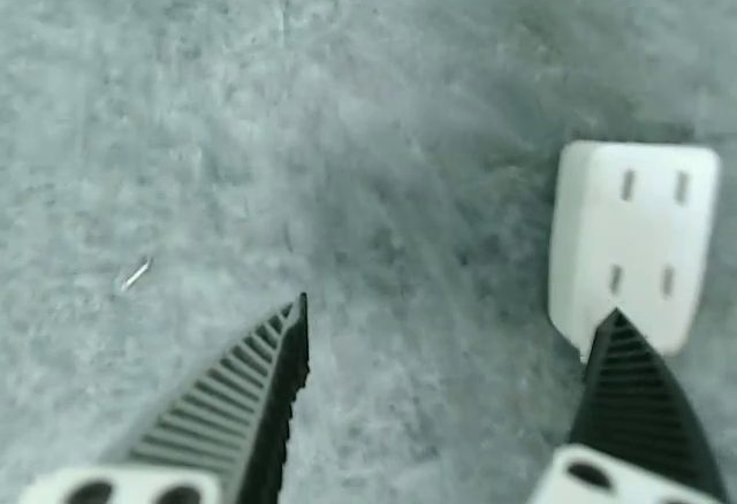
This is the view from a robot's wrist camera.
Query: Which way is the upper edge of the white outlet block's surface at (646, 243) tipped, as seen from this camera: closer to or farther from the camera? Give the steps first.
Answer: Normal (right, down, forward): (-0.01, 0.15, -0.99)
Result: Closer to the camera.
